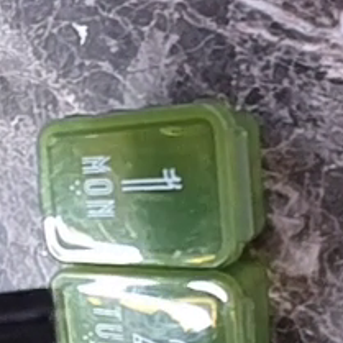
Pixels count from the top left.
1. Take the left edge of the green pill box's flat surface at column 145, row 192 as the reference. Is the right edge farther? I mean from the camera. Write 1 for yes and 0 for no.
0
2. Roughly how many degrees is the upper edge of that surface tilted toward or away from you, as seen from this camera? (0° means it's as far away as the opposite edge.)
5 degrees toward me
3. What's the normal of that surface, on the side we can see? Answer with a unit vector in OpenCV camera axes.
[-0.44, 0.04, -0.90]
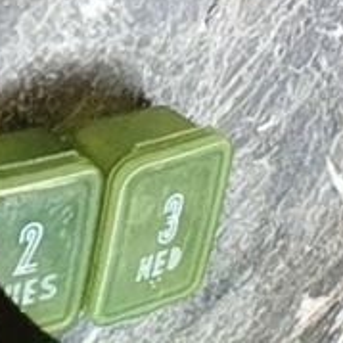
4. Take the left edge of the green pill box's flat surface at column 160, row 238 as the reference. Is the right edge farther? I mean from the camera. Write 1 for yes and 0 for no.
1
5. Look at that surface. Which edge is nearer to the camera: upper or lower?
the upper edge
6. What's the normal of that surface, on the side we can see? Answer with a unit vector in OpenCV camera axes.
[0.57, 0.46, -0.68]
